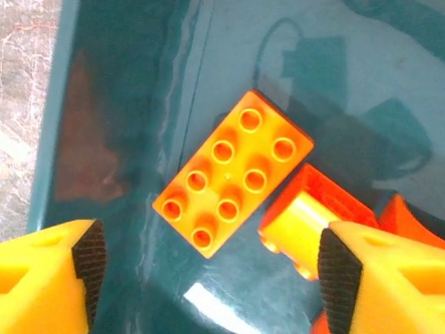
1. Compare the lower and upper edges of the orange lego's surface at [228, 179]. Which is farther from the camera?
lower
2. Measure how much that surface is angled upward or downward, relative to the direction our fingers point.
22° up
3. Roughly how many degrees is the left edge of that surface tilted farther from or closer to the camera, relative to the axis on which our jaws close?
12° farther
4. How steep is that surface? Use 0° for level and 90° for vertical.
2°
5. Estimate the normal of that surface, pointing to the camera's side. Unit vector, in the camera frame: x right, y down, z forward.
x=-0.19, y=0.24, z=-0.95
